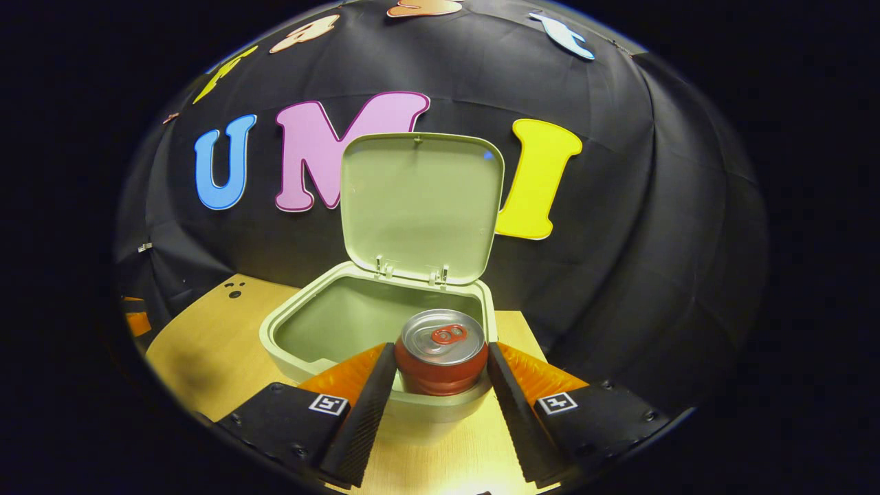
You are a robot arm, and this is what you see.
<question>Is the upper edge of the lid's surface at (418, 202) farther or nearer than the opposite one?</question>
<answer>Nearer.</answer>
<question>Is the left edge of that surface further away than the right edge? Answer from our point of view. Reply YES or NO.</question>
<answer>YES</answer>
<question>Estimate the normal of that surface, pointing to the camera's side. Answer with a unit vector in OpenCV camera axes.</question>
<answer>(-0.21, 0.38, -0.90)</answer>
